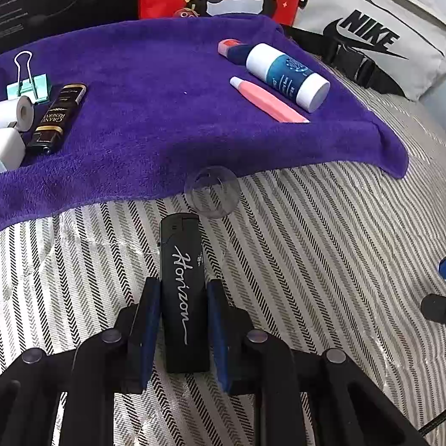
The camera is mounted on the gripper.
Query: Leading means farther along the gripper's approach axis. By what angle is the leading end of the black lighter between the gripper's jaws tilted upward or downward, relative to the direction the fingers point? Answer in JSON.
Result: {"direction": "up", "degrees": 51}
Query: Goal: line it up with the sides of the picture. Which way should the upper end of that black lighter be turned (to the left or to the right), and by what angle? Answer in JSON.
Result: {"turn": "right", "degrees": 2}
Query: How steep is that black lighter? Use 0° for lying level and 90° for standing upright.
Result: 6 deg
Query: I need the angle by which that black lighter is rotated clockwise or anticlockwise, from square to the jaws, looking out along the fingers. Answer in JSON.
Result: {"direction": "anticlockwise", "degrees": 3}
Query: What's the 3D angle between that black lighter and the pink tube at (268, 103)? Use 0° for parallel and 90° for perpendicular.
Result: 39 deg
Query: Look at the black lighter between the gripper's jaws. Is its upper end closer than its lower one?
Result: no
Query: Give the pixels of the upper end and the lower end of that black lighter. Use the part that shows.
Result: (179, 213) and (186, 373)
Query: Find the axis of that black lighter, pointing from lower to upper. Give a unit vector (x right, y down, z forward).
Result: [-0.10, -0.92, 0.38]
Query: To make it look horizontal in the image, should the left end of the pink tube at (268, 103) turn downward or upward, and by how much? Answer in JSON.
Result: {"turn": "down", "degrees": 32}
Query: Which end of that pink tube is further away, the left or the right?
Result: the left end
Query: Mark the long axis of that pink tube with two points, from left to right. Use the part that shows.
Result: (229, 80) and (305, 128)
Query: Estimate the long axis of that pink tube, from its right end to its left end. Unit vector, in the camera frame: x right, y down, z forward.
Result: [-0.70, -0.67, 0.25]
